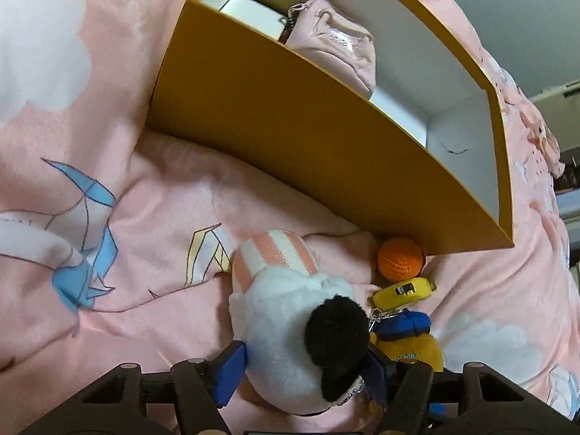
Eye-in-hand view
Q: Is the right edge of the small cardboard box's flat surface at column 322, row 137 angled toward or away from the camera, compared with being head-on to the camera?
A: toward the camera
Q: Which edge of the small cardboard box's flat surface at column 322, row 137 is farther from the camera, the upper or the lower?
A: the lower edge
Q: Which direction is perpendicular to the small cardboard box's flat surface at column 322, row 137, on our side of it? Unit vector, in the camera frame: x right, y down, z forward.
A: (-0.22, 0.89, -0.39)
